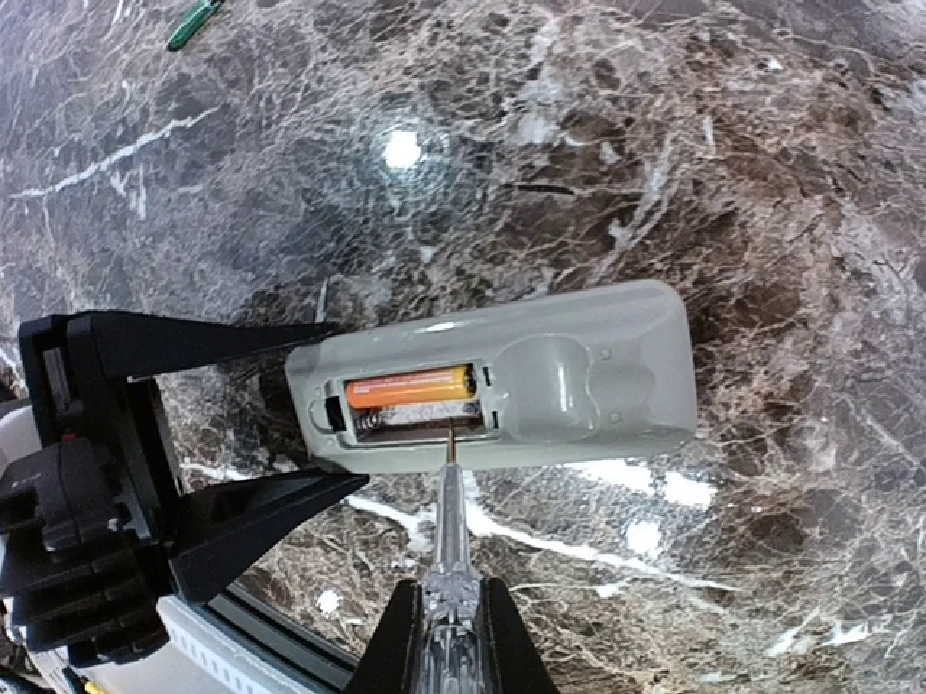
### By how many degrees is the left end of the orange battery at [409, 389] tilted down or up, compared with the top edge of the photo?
down by 7 degrees

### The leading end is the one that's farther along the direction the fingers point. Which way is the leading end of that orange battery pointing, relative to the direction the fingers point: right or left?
left

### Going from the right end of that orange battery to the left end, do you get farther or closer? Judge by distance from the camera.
farther

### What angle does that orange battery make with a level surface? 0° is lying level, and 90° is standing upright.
4 degrees

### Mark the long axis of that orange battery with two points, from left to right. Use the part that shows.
[346, 397] and [473, 380]

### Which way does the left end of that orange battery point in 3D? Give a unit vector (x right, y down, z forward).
[-0.88, 0.15, 0.44]

